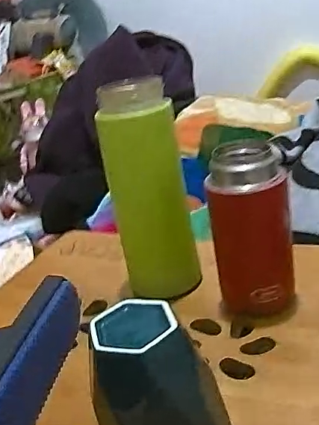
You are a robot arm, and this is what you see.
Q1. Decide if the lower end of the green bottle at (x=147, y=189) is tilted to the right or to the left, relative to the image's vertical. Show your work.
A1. Ends: lower (x=172, y=297); upper (x=126, y=79)
Result: right

